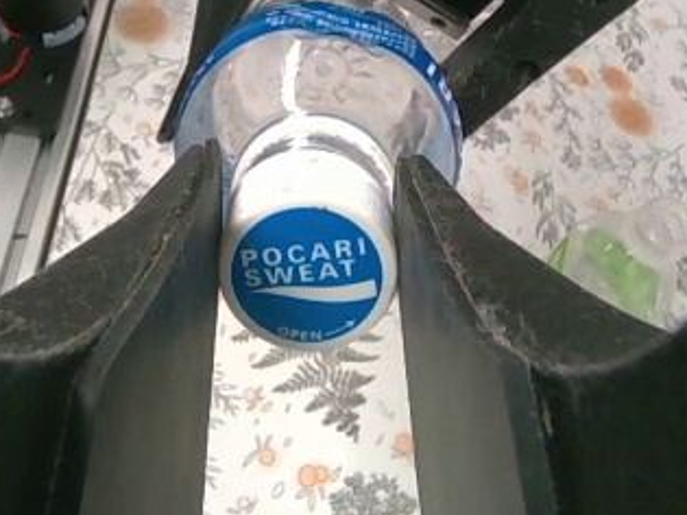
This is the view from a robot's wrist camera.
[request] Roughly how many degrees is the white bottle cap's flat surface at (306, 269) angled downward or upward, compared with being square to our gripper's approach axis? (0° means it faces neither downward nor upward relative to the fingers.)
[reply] upward by 37 deg
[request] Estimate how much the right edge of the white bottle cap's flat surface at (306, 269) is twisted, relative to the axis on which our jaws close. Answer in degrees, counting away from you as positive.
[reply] -1
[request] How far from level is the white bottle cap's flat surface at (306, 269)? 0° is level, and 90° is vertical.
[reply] 57 deg
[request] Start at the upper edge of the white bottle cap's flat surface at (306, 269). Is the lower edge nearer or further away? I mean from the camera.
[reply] further away
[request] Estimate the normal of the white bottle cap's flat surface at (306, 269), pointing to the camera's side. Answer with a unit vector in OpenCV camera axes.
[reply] [0.01, 0.44, -0.90]
